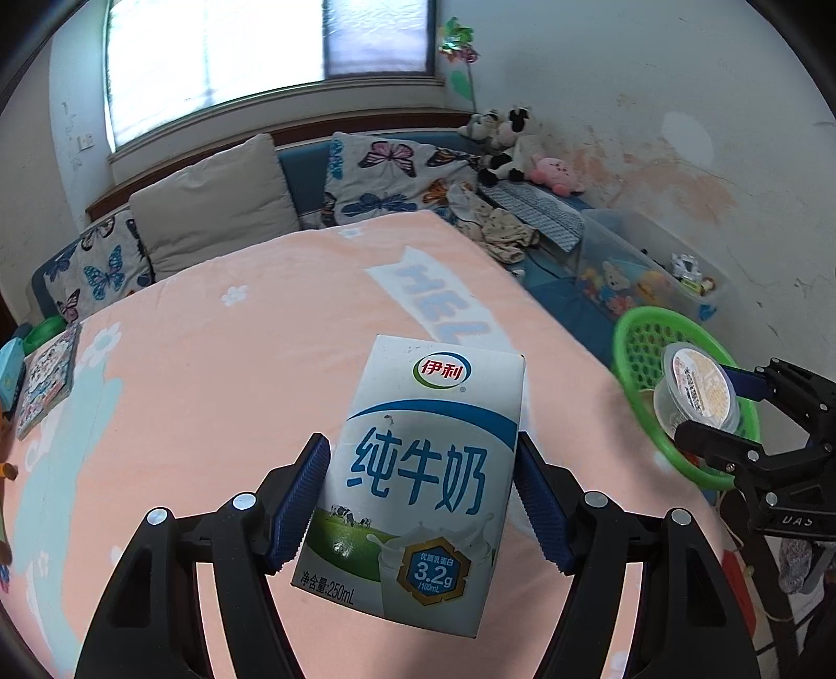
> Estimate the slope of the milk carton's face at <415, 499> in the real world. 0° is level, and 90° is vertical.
10 degrees
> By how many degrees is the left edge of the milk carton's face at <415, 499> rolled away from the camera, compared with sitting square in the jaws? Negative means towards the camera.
6
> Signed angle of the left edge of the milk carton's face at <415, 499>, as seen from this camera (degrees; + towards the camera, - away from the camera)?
-5
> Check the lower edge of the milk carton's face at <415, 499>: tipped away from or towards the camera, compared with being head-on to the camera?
towards
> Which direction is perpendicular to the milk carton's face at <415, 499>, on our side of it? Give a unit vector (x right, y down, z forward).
x=-0.08, y=-0.60, z=-0.80
